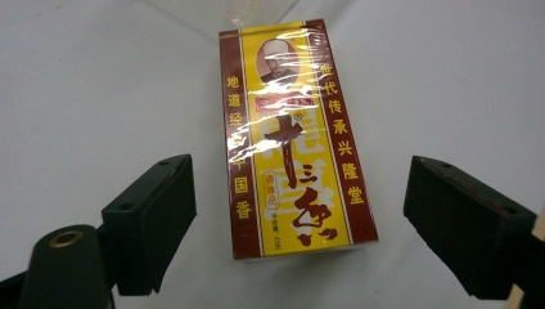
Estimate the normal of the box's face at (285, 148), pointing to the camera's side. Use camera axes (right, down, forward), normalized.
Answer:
x=-0.06, y=-0.37, z=-0.93
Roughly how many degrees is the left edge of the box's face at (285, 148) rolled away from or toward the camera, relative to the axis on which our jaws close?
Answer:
3 degrees away
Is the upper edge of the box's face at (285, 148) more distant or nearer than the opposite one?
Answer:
more distant
